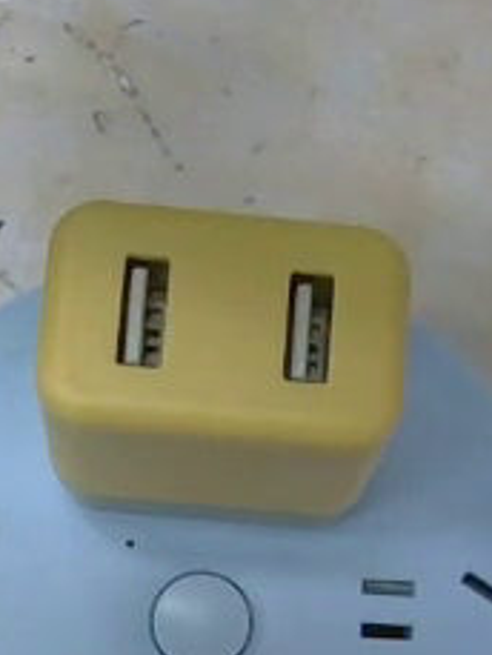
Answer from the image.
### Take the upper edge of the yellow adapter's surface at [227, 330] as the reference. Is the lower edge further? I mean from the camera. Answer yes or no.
no

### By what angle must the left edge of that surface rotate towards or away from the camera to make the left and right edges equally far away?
turn it away from the camera by 3°

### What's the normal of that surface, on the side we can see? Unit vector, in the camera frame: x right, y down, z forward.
(0.06, -0.33, -0.94)

